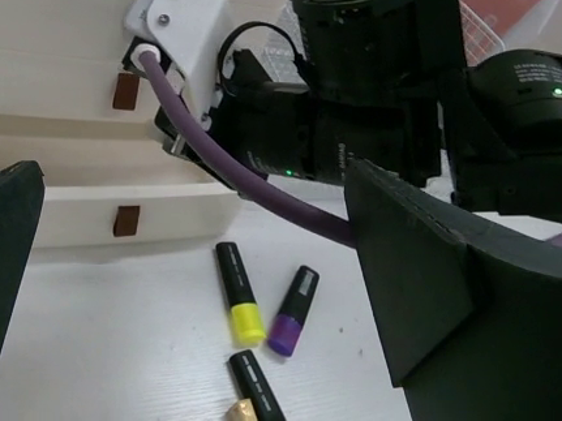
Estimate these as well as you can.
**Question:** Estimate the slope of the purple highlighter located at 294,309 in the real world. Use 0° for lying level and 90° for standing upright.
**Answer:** 1°

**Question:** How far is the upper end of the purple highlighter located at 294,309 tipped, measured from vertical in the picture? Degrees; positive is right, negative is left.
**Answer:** 22

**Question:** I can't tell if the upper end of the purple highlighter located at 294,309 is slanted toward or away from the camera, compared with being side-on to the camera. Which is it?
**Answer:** away

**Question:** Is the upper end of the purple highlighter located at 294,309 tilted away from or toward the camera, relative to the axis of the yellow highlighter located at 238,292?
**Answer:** away

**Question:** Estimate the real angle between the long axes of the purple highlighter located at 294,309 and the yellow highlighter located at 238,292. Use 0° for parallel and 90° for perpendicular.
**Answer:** 39°

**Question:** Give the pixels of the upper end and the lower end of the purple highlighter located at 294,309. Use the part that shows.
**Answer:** 310,268 and 277,352

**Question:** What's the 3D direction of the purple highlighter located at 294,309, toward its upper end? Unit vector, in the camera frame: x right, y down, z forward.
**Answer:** [0.33, -0.60, 0.73]

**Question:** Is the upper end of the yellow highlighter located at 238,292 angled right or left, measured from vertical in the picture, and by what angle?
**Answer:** 15° left

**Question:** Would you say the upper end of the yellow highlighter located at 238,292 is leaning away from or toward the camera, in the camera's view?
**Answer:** away

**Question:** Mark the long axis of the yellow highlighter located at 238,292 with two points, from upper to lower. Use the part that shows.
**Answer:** 225,241 and 252,346

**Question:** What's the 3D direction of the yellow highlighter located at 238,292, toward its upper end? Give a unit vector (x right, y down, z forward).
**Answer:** [-0.29, -0.80, 0.52]

